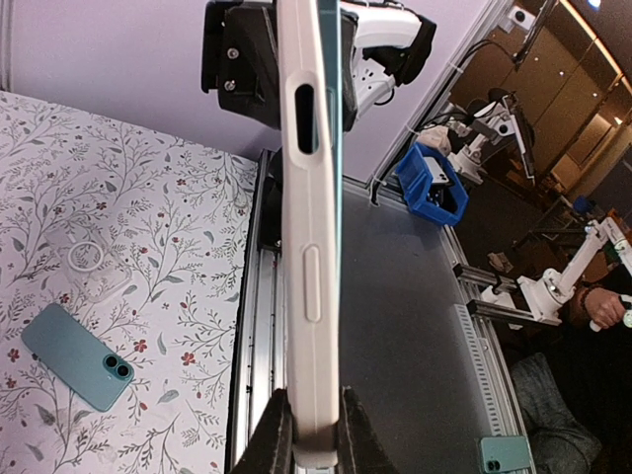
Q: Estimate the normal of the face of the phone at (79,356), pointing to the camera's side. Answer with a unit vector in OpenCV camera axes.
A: [0.41, -0.63, -0.66]
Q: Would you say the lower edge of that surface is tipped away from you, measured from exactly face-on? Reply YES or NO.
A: NO
